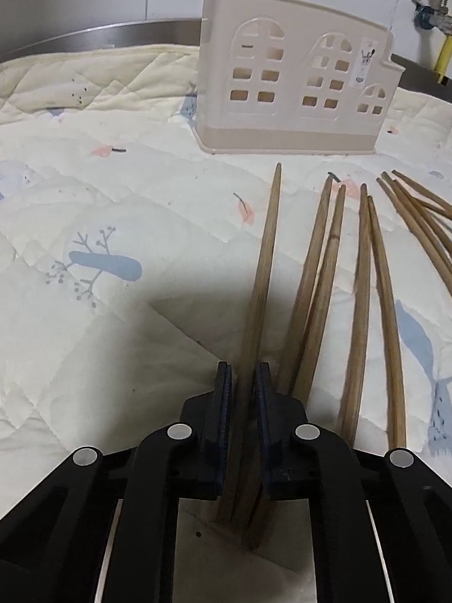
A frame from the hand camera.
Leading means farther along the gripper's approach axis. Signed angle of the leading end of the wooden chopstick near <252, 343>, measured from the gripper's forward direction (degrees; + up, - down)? 37
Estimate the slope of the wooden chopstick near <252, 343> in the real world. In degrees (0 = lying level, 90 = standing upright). 1°
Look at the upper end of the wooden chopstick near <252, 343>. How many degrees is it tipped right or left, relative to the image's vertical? Right by 9°
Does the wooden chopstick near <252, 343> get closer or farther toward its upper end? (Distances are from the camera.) Farther
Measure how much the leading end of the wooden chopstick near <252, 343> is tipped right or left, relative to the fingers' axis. Right by 11°
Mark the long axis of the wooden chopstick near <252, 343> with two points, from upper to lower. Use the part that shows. <279, 163> and <221, 521>
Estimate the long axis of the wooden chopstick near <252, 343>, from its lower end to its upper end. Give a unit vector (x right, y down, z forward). x=0.19, y=-0.79, z=0.58
